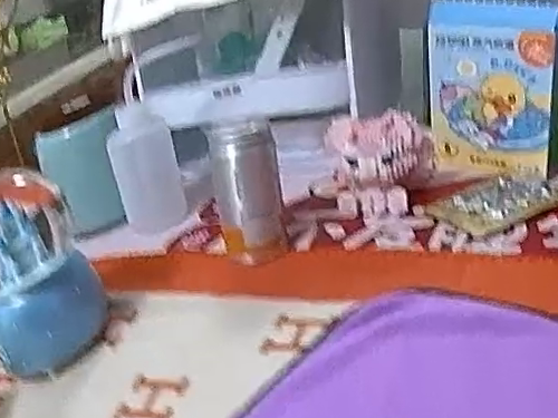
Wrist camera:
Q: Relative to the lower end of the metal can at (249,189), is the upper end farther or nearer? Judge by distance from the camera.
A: Nearer
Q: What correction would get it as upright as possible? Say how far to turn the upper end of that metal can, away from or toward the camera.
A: Turn it toward the camera by 8 degrees
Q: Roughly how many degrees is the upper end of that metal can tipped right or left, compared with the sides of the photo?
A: Left by 8 degrees
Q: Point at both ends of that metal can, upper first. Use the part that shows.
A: (240,118) and (260,261)
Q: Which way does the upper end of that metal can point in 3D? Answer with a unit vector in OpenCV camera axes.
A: (-0.16, -0.95, -0.27)
